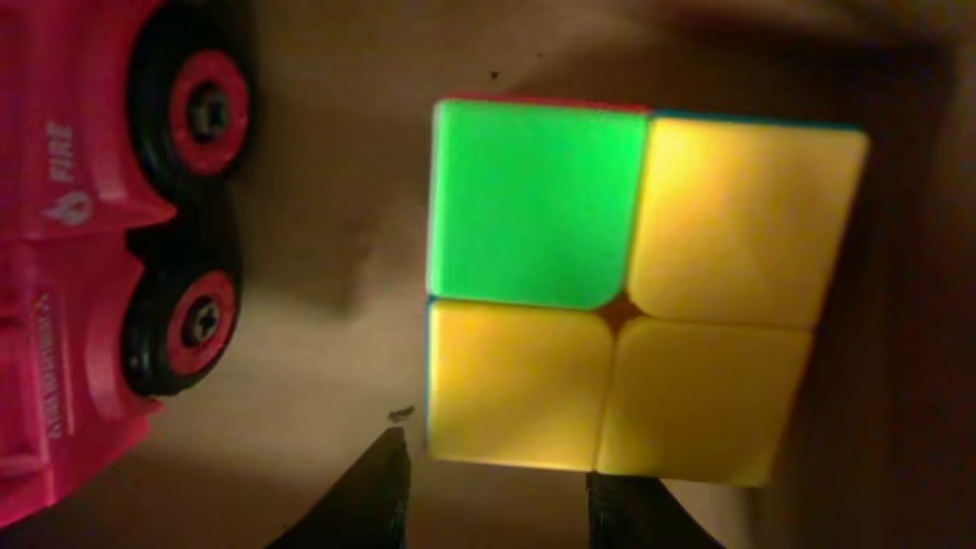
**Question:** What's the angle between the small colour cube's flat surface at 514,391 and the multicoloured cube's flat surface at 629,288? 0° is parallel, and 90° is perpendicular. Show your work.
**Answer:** Normal (right, down, forward): [-0.07, 0.30, -0.95]
Other normal: [-0.04, 0.28, -0.96]
Result: 2°

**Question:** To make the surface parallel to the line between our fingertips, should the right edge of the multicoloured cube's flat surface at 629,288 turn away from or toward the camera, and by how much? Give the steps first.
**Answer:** Normal (right, down, forward): [-0.04, 0.28, -0.96]
Line between the fingertips: [1.00, 0.01, 0.00]
Result: turn it away from the camera by 3°

